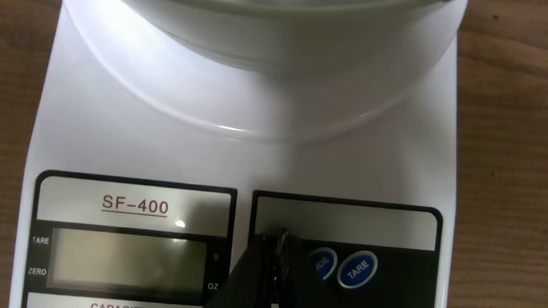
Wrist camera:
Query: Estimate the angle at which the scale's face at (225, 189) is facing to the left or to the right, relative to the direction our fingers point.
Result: To the right by 3 degrees
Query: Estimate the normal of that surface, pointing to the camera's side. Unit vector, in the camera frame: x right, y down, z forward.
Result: x=0.04, y=-0.06, z=-1.00
